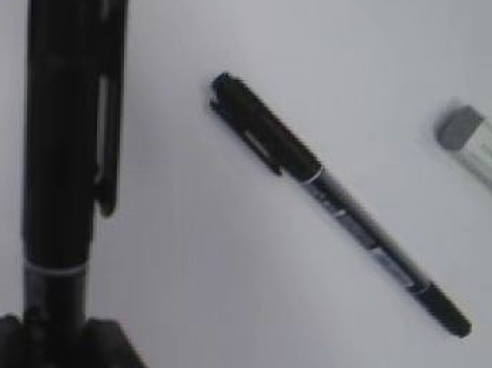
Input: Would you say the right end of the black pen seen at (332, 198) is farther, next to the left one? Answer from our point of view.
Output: yes
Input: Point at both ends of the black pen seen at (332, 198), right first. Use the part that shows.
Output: (468, 333) and (213, 81)
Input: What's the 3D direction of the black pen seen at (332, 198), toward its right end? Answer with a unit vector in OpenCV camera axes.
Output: x=0.65, y=0.66, z=0.39
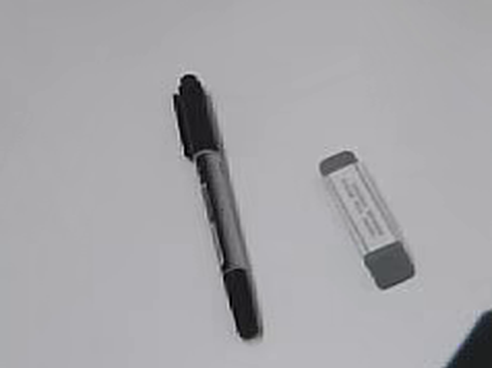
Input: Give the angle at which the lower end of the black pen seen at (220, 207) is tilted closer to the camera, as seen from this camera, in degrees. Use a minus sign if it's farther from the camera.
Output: 42
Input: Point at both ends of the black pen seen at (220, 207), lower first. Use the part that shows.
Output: (253, 338) and (186, 75)
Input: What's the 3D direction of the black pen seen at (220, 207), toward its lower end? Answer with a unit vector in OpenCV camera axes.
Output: x=0.19, y=0.72, z=-0.67
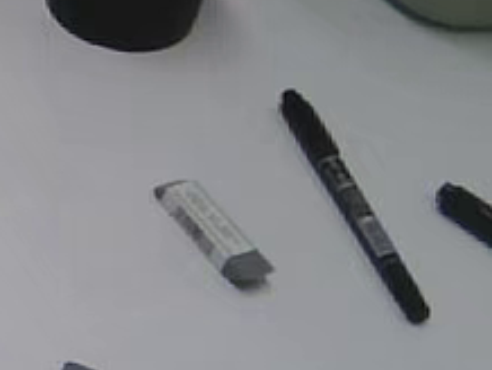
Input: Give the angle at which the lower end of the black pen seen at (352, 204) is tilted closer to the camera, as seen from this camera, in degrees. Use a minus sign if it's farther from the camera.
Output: 36
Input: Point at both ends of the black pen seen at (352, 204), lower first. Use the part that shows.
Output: (423, 321) and (284, 91)
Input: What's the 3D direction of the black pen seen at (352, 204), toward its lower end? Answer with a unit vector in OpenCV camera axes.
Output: x=0.35, y=0.70, z=-0.62
